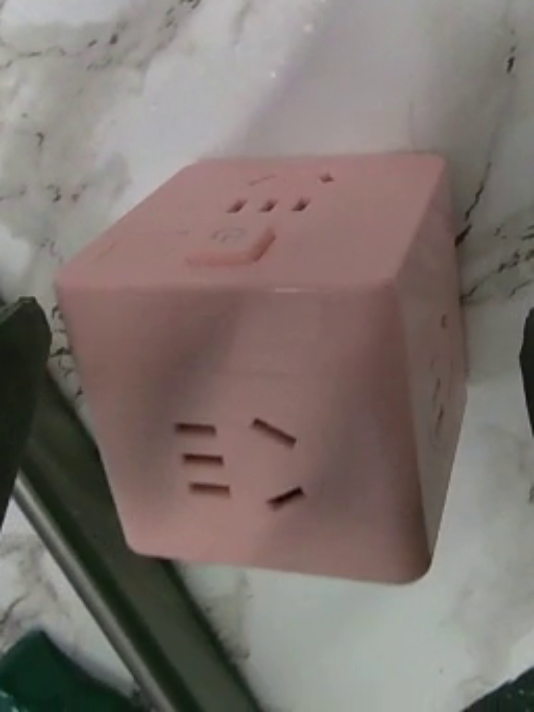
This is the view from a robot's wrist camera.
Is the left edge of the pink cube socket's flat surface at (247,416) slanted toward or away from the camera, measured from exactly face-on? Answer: Away from the camera.
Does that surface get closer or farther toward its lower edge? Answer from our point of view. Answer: Farther.
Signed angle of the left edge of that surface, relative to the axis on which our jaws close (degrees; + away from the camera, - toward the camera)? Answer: 16
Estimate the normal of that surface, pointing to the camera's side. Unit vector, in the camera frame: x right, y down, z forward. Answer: (-0.33, 0.51, -0.79)
